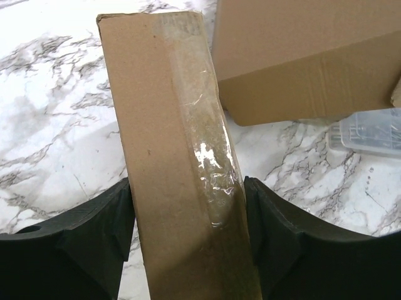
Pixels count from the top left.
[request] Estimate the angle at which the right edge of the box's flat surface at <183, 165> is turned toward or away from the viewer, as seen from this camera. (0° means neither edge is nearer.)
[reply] Away from the viewer by 4°
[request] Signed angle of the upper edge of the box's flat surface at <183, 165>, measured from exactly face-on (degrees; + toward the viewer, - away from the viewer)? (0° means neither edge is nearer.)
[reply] -6
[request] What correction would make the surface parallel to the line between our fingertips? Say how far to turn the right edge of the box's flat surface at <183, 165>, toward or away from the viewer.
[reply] Turn it toward the viewer by 8°
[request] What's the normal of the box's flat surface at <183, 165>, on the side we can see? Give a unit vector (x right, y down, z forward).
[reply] (0.13, -0.16, -0.98)
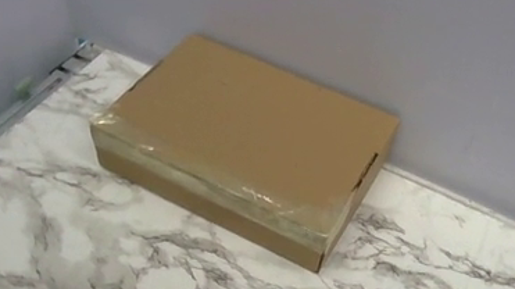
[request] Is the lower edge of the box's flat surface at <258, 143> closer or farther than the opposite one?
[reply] Closer
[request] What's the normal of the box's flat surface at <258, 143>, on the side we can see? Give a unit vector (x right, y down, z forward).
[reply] (0.06, -0.71, -0.70)
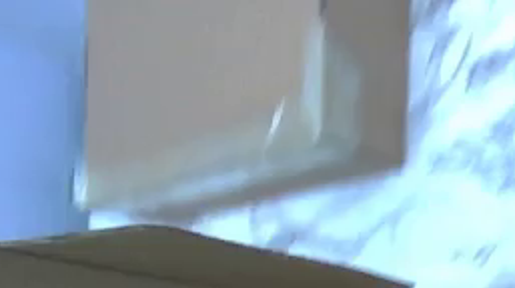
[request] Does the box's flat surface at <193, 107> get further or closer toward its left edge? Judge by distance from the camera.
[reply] Further
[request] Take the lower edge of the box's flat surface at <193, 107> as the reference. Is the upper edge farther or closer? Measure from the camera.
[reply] Farther
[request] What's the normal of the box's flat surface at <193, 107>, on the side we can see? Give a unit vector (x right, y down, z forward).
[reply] (-0.80, -0.25, -0.54)
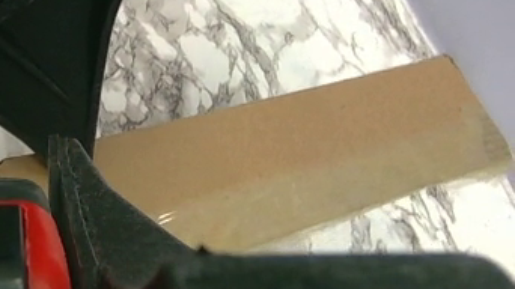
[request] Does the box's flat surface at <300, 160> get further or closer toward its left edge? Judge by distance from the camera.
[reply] Closer
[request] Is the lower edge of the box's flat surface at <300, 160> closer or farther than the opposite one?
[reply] Closer
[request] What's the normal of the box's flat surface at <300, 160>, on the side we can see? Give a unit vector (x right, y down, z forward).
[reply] (0.50, -0.35, -0.79)
